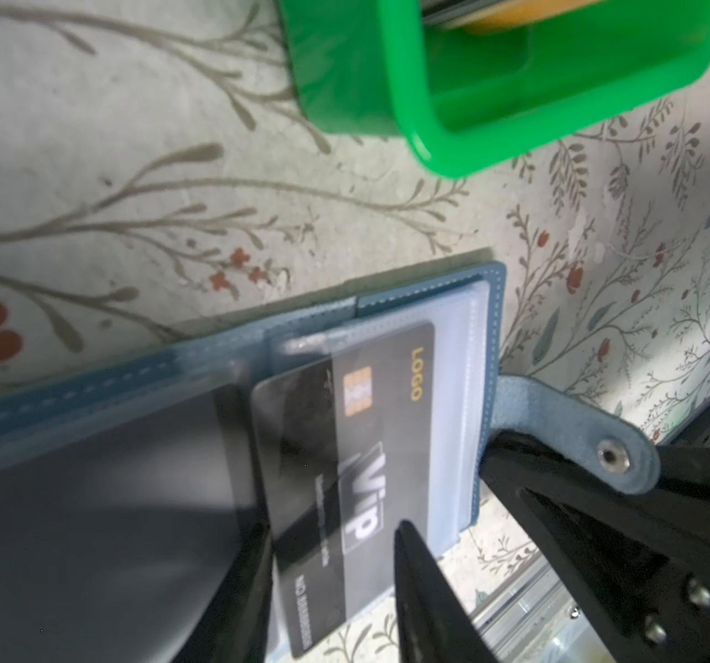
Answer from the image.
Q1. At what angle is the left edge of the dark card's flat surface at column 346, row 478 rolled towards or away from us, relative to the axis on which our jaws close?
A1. 32 degrees towards

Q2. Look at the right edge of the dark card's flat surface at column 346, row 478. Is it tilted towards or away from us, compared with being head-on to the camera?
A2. away

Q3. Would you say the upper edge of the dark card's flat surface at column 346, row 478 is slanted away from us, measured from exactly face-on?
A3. no

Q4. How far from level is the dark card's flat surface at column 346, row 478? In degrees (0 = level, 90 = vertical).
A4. 2 degrees

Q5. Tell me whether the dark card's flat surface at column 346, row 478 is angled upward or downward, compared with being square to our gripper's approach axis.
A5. up

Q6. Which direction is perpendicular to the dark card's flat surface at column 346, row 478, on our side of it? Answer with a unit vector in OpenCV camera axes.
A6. [0.59, 0.26, -0.77]

